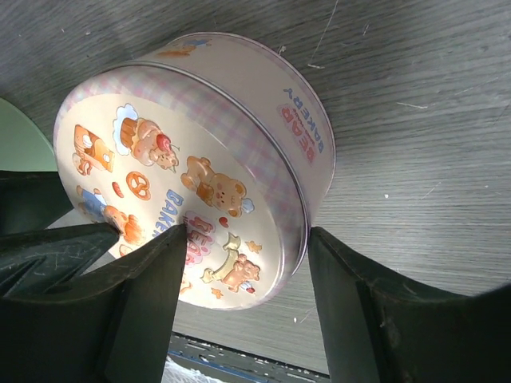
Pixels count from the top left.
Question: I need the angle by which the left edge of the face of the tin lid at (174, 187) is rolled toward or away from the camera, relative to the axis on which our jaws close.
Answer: away from the camera by 22°

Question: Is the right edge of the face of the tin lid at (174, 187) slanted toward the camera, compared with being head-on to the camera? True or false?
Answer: true

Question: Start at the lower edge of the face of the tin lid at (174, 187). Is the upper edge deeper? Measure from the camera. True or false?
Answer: false

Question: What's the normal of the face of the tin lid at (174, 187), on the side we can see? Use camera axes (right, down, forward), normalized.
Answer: (-0.37, 0.55, -0.75)

